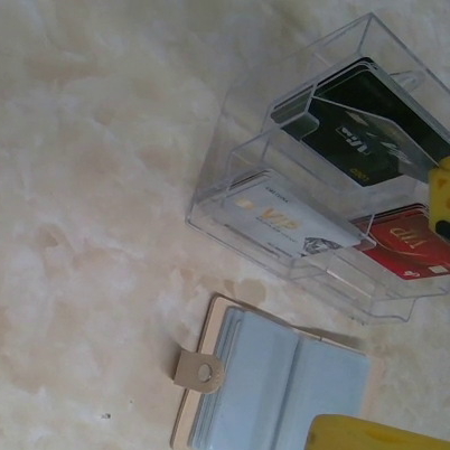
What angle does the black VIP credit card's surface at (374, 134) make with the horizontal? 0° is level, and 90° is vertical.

66 degrees

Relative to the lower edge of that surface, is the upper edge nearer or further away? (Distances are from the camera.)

Nearer

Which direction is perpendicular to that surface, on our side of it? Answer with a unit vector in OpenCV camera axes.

[0.02, 0.78, -0.62]

